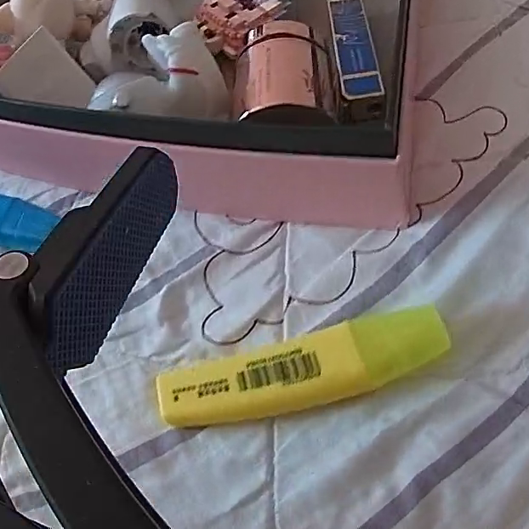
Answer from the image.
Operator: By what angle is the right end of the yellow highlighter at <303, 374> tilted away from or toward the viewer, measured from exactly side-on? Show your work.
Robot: Ends: right <446, 325>; left <155, 405>
Axis, left to right (right, down, forward): (0.93, -0.31, -0.21)
Result: Toward by 14 degrees
